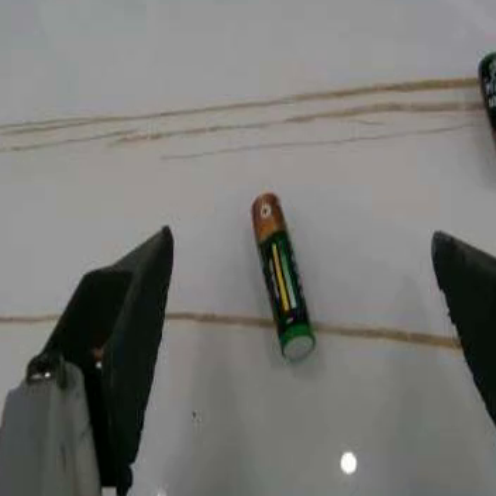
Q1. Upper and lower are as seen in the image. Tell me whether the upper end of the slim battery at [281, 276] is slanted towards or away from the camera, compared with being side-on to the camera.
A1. away from the camera

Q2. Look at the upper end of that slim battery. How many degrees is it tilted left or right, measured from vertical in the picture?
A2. left by 14°

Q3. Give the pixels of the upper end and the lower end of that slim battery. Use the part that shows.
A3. [261, 195] and [301, 358]

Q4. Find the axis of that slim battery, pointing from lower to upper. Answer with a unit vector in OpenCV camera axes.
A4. [-0.21, -0.74, 0.64]

